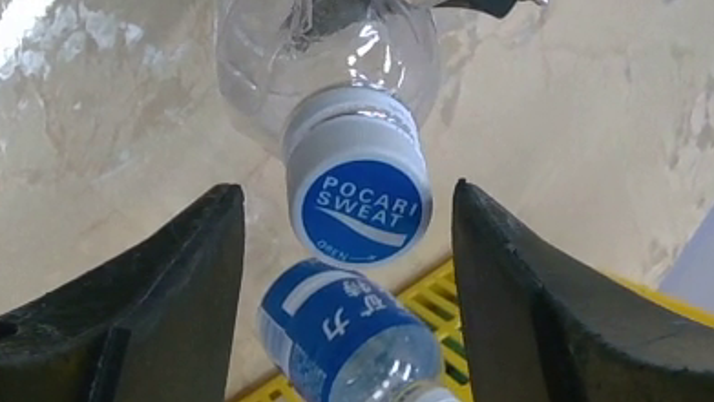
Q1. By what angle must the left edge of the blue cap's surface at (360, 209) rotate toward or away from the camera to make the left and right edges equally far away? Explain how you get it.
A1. Normal (right, down, forward): (0.08, 0.48, -0.87)
Result: turn it away from the camera by 6°

